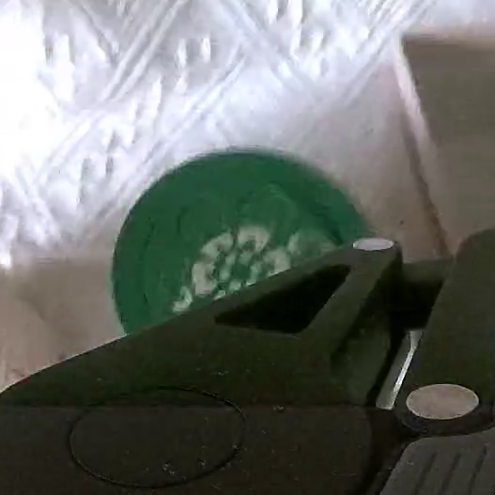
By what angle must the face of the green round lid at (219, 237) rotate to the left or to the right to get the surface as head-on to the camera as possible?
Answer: turn it 12 deg to the right
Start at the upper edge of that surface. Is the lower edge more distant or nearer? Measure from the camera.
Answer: nearer
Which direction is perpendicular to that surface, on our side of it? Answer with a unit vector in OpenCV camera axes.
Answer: (-0.16, -0.37, -0.92)
